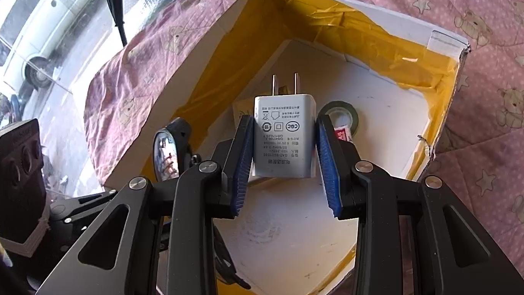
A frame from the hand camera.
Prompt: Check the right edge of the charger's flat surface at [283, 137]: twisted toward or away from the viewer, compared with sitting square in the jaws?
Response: Toward.

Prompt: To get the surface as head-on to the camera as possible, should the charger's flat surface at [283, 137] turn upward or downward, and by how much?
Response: Turn it 5° down.

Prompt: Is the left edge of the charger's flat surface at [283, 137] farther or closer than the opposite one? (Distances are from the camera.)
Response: Farther.

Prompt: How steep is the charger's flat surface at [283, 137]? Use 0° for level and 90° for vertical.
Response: 7°.

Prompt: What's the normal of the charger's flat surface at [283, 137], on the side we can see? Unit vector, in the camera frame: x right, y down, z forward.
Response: x=-0.36, y=-0.05, z=-0.93

